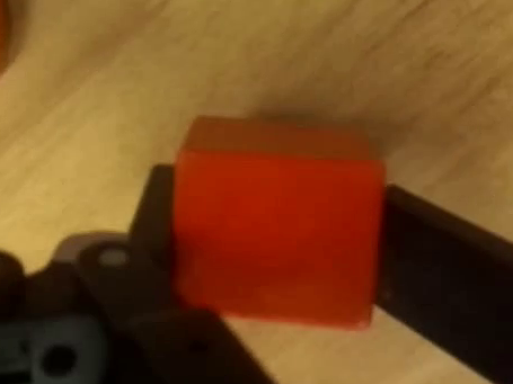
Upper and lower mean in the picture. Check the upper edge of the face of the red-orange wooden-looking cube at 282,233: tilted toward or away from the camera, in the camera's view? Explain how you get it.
Normal (right, down, forward): x=-0.04, y=0.23, z=-0.97
Result: Toward.
